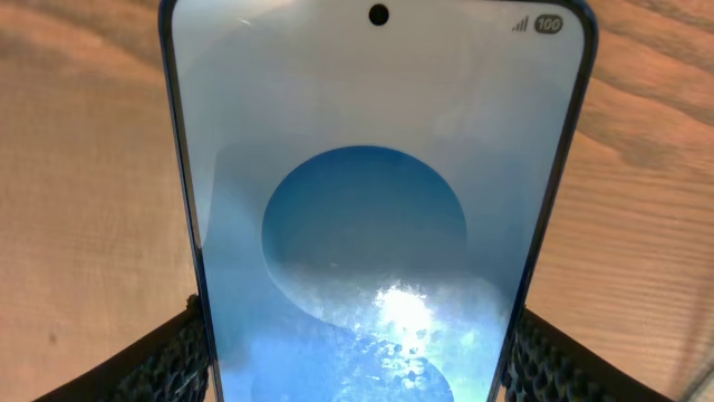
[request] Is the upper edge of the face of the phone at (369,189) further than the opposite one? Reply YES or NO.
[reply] NO
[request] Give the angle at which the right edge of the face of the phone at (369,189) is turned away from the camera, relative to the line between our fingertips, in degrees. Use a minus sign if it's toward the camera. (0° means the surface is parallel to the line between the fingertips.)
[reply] -1
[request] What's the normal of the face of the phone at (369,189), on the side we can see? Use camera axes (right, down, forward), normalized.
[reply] (-0.02, 0.37, -0.93)
